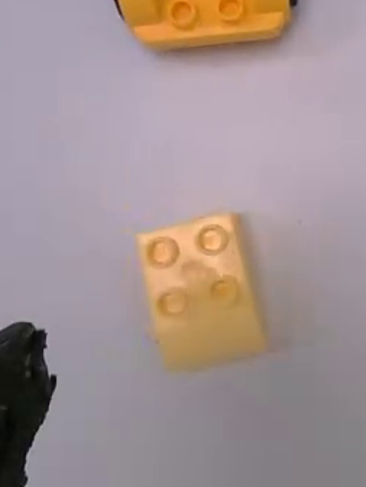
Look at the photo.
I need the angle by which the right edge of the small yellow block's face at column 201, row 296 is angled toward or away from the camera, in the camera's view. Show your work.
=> Normal (right, down, forward): x=-0.19, y=0.06, z=-0.98
Result: toward the camera by 9°
